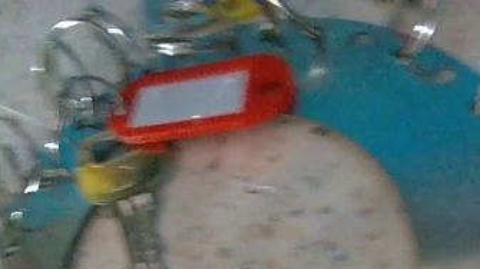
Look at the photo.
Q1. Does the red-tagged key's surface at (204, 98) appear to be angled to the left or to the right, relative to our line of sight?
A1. to the left

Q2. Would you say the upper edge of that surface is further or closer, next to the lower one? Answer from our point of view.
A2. further

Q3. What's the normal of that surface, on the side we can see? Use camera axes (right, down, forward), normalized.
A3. [-0.26, -0.66, -0.71]

